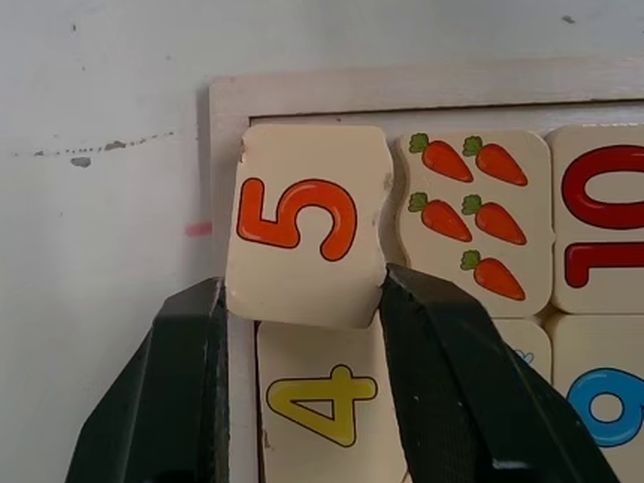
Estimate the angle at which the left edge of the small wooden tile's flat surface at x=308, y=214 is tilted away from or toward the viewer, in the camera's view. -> 3° away from the viewer
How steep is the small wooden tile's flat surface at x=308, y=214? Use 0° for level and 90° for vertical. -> 11°
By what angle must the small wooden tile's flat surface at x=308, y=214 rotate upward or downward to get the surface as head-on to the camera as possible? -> Turn it 14° downward
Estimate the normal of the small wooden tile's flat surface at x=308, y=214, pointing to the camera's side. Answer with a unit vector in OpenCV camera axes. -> [-0.04, -0.19, -0.98]
